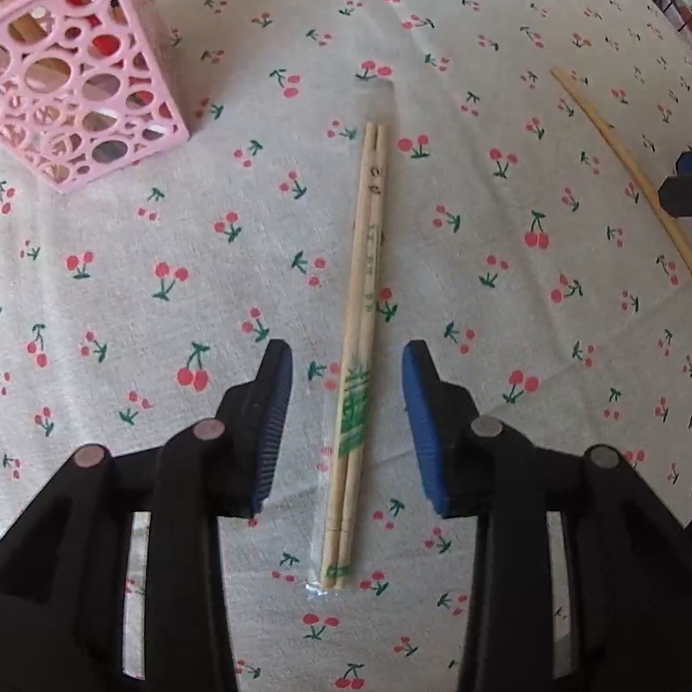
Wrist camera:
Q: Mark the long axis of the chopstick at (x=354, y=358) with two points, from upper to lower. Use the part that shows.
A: (x=376, y=123) and (x=328, y=588)
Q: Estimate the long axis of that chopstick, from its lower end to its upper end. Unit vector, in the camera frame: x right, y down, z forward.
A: [0.10, -0.99, 0.04]
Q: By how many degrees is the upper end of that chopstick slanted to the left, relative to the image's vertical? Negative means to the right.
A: -6
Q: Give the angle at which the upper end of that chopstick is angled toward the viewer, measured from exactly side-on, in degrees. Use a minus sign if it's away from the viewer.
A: -1
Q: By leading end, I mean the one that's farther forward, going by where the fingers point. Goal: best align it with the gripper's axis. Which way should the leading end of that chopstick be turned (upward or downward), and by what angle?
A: Turn it 59 degrees down
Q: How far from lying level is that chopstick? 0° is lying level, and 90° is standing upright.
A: 0 degrees
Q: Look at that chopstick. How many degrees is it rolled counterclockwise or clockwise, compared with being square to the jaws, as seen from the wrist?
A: 7 degrees CW
